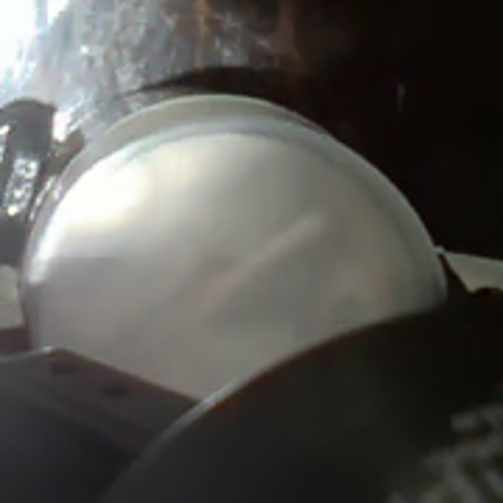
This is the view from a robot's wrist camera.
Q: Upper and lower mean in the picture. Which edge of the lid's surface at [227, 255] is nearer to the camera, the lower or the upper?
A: upper
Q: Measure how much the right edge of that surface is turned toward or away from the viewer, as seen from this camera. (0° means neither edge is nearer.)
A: 2° away
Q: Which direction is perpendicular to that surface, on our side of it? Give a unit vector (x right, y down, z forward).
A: [0.05, 0.23, -0.97]
